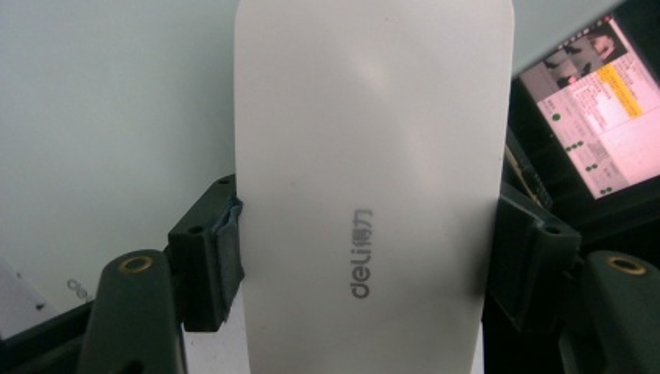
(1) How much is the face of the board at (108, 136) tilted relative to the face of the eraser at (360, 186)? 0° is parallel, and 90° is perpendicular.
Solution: 5°
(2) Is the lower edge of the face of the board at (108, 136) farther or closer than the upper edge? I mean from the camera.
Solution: farther
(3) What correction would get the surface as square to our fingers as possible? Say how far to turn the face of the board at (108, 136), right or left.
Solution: turn it right by 3°
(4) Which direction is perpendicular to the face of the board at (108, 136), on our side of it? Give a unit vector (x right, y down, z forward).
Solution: x=-0.04, y=0.27, z=-0.96
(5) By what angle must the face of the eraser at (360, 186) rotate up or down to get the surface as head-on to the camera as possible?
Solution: turn it up by 11°
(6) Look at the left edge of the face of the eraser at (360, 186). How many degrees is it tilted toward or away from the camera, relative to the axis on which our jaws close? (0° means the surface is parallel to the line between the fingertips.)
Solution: away by 3°
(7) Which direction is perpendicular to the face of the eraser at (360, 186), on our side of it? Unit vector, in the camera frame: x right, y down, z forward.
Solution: x=-0.05, y=0.19, z=-0.98
